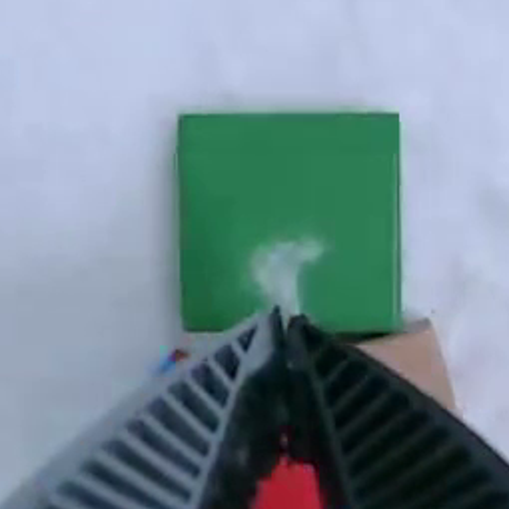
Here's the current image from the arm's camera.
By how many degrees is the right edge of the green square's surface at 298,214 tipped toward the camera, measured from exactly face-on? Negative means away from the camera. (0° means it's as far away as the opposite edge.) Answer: 4
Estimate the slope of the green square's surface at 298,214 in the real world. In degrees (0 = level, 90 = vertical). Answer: 1 degree.
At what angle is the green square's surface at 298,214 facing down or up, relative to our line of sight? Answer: 4 degrees down.
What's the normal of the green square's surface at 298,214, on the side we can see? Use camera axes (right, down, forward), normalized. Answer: x=-0.12, y=0.11, z=-0.99
